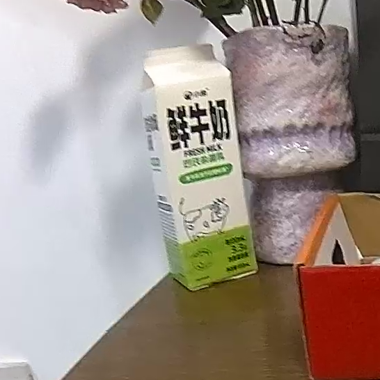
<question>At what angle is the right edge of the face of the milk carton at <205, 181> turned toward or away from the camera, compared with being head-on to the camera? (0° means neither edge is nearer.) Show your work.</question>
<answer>Normal (right, down, forward): x=0.27, y=0.06, z=-0.96
Result: Away by 18°</answer>
